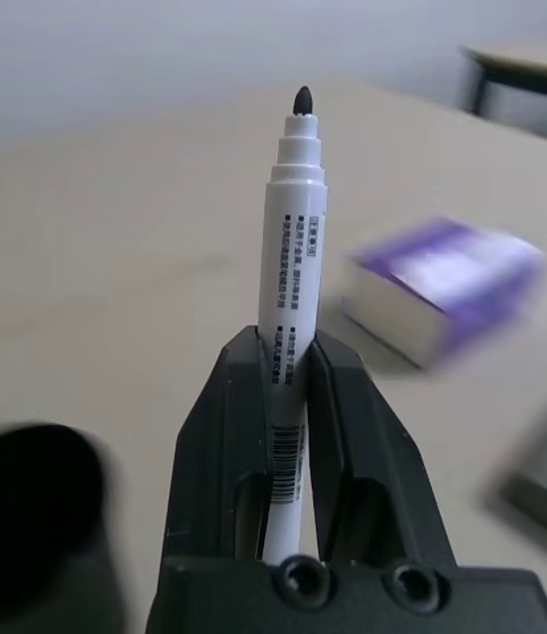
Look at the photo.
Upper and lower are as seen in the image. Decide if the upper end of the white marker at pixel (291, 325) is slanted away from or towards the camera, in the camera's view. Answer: towards the camera
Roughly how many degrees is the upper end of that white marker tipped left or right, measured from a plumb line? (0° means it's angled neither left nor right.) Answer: 0 degrees
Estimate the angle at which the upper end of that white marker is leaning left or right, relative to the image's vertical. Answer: 1 degree right
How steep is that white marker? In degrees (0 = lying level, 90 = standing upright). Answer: 59 degrees
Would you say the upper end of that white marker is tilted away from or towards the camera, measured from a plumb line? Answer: away from the camera
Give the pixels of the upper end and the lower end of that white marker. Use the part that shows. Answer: (296, 87) and (285, 564)
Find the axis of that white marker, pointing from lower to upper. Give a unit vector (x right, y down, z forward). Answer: (0.02, -0.99, -0.16)
